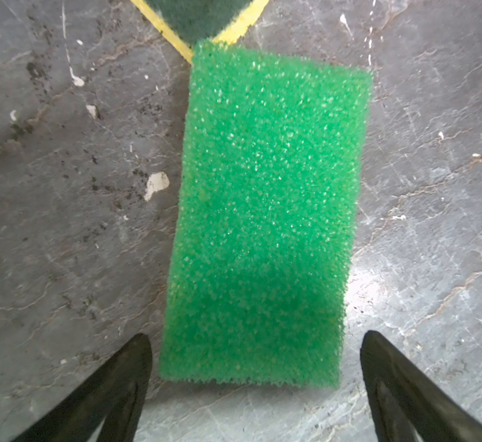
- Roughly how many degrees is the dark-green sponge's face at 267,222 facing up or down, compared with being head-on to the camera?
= down by 3 deg
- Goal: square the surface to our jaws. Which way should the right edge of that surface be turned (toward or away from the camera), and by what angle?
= turn it toward the camera by 6 deg
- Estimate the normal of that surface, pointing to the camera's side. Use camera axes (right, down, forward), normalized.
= x=0.04, y=0.05, z=-1.00
